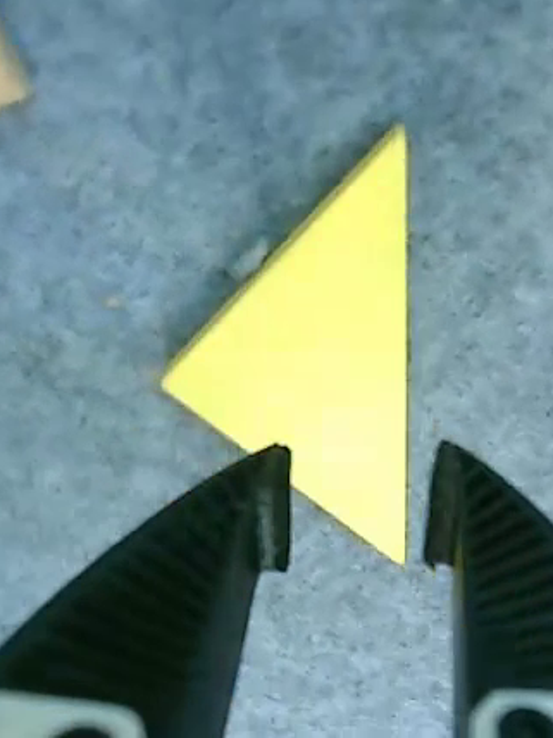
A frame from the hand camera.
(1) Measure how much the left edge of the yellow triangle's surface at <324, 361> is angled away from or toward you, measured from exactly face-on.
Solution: 0°
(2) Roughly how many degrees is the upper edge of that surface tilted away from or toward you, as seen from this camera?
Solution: 27° toward me
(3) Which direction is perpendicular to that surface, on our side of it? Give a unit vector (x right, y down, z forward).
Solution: [-0.05, 0.46, -0.88]
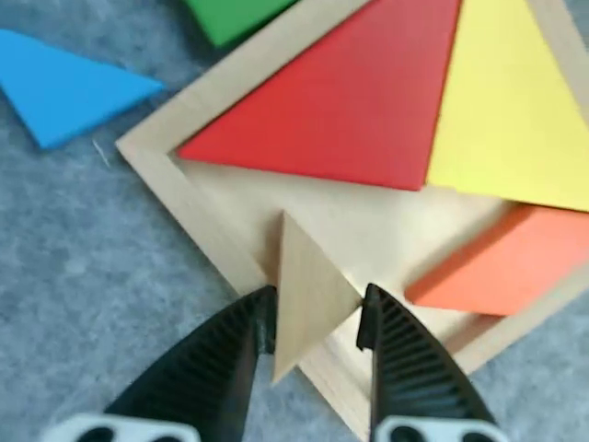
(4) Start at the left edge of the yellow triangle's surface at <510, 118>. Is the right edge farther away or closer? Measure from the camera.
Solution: Farther away
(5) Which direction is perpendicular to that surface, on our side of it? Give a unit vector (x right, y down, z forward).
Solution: [0.12, 0.20, -0.97]
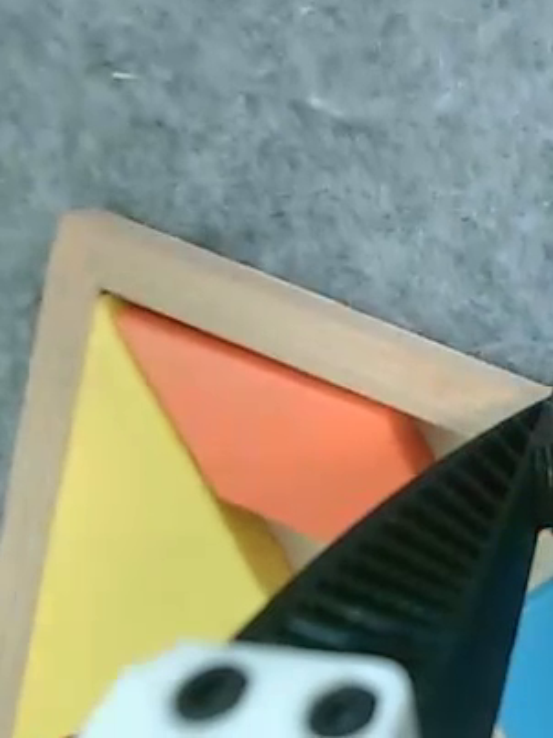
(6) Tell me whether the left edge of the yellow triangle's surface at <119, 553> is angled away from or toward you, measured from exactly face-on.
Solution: Away from me
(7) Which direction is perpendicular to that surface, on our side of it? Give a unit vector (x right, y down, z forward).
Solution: [-0.52, 0.27, -0.81]
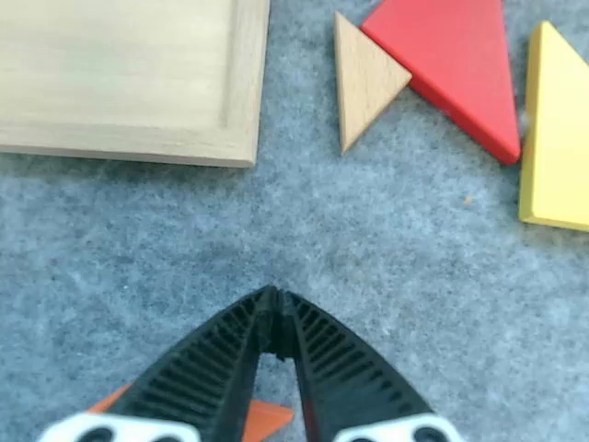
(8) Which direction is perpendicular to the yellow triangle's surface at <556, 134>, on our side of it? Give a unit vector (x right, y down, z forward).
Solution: [-0.01, -0.16, -0.99]
